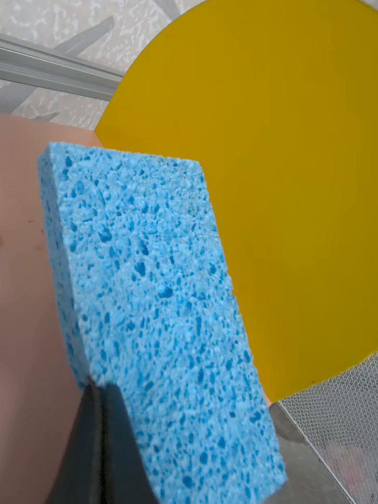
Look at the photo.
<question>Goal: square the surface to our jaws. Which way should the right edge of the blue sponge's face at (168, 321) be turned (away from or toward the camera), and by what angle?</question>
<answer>turn it toward the camera by 29°</answer>
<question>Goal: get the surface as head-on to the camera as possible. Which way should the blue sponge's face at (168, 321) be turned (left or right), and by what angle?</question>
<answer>turn it left by 41°</answer>
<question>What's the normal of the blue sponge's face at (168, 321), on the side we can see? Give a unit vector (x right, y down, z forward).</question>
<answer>x=0.70, y=-0.16, z=-0.70</answer>
